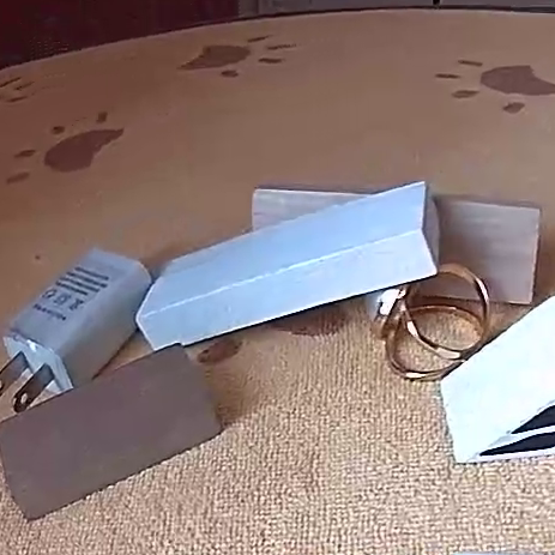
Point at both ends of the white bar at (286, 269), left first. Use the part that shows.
(136, 319) and (438, 225)

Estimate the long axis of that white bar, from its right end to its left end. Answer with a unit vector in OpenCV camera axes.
(-0.89, 0.26, 0.37)

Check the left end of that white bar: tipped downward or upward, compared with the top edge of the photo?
down

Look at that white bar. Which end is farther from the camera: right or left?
left

